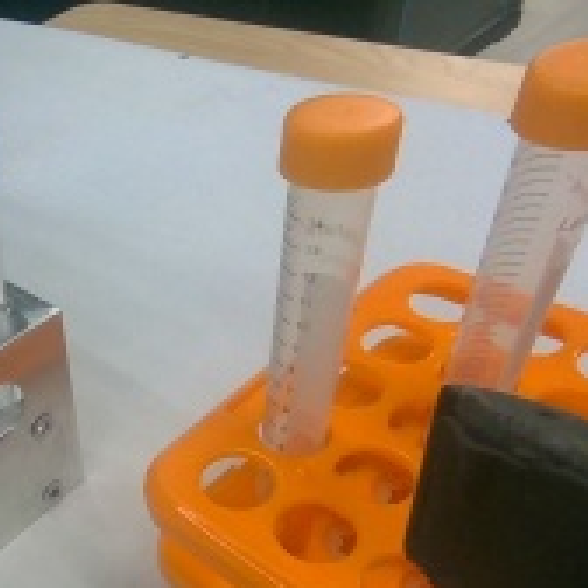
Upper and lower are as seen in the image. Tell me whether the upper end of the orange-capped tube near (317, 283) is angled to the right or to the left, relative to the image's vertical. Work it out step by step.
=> Ends: upper (344, 96); lower (291, 454)
Result: to the right
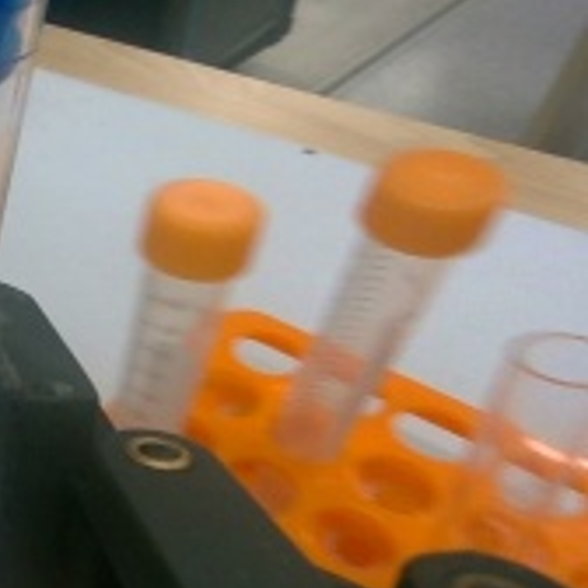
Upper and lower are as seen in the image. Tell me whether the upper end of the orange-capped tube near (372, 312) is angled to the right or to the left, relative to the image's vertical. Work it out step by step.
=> Ends: upper (460, 152); lower (295, 454)
Result: to the right
